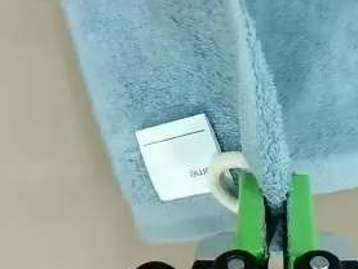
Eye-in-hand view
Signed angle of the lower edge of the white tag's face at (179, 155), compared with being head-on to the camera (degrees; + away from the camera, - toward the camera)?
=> 30
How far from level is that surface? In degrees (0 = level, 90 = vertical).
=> 12°.
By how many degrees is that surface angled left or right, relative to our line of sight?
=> Left by 15°.
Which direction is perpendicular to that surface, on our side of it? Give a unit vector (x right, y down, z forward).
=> x=-0.22, y=0.45, z=-0.86
